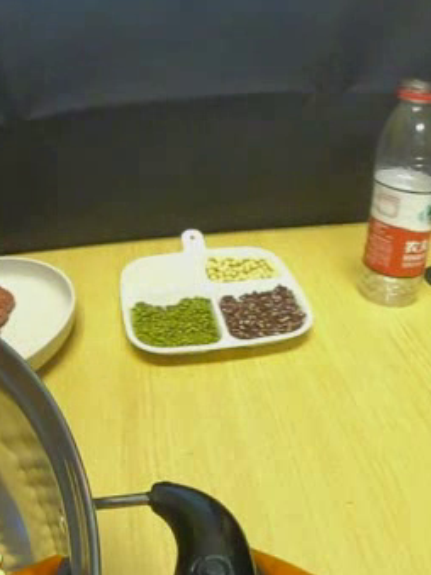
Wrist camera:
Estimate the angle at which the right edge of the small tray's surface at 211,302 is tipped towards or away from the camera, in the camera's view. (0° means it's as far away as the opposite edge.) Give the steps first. Normal (right, down, forward): [-0.03, -0.82, -0.56]
Result: Towards by 3 degrees
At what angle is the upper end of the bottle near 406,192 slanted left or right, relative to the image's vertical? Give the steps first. Ends: upper 417,79; lower 386,305
Result: Right by 8 degrees
